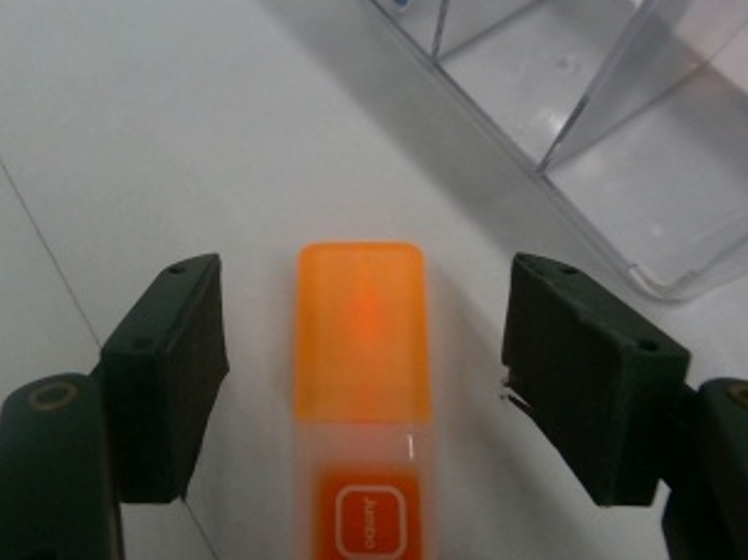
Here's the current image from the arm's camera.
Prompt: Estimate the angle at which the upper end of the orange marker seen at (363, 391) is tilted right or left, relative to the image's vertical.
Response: 2° left

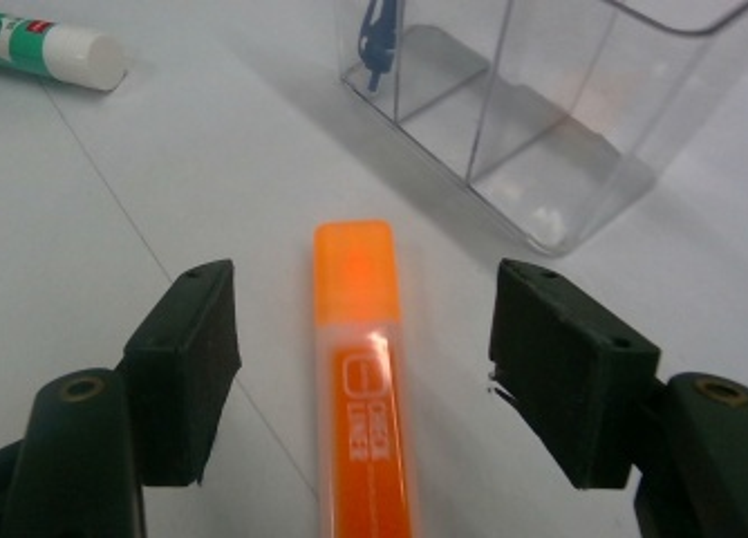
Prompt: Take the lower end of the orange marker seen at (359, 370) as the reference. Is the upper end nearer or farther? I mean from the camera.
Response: farther

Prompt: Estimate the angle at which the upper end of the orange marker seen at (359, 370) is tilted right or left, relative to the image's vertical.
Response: 2° left

